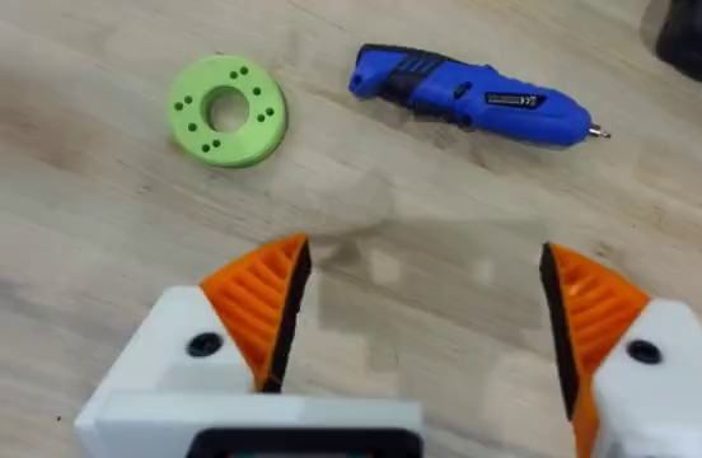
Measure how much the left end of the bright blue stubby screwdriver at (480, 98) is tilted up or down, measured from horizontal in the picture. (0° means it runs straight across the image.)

Up by 17 degrees

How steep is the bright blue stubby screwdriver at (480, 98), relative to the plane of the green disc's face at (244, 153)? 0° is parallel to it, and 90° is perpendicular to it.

3 degrees

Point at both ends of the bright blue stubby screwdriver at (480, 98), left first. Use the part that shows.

(354, 60) and (609, 138)

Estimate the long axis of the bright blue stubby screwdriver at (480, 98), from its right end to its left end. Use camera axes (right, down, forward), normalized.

x=-0.96, y=-0.27, z=0.05

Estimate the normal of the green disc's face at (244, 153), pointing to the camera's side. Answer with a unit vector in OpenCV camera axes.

x=0.00, y=-0.03, z=-1.00

